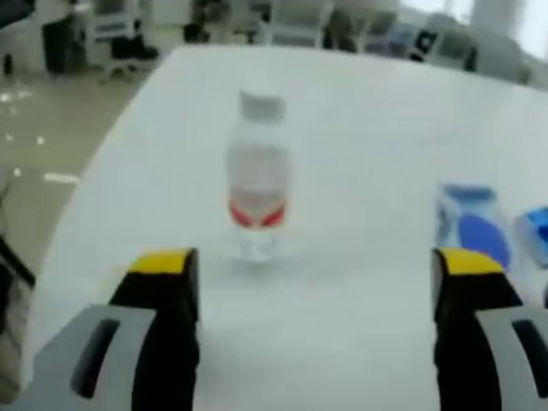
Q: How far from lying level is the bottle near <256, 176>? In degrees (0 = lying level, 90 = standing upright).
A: 80 degrees
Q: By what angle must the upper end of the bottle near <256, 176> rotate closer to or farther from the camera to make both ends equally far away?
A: turn it farther from the camera by 34 degrees
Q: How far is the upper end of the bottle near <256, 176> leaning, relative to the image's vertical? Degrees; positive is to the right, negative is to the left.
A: 0
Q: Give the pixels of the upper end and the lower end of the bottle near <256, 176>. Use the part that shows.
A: <258, 89> and <259, 261>
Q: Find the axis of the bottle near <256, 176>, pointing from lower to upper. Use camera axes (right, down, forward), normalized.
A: [0.02, -0.81, -0.59]
